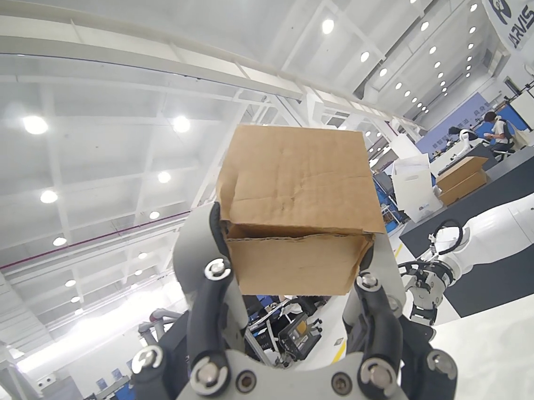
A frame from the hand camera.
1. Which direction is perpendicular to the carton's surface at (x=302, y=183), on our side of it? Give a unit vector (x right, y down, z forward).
x=-0.07, y=-0.61, z=-0.79
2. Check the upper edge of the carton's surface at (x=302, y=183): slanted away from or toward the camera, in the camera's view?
Away.
